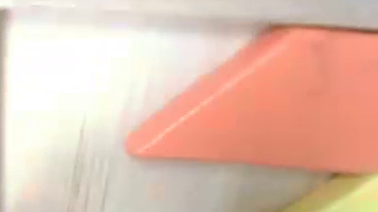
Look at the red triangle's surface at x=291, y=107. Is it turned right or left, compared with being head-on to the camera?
Right
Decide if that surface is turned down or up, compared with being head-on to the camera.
Down
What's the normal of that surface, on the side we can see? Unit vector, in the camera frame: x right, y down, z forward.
x=0.23, y=0.33, z=-0.92
